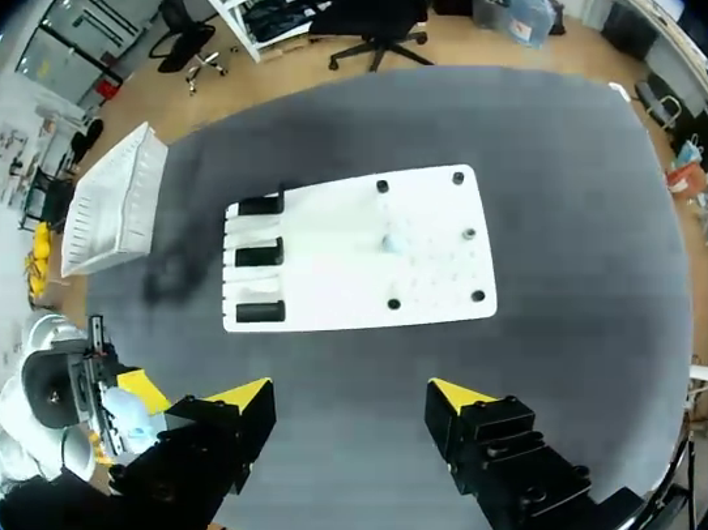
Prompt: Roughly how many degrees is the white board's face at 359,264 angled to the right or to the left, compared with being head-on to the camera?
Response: left by 12 degrees

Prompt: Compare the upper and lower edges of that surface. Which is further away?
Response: upper

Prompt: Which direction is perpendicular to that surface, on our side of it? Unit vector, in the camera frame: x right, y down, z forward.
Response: (-0.22, -0.18, -0.96)

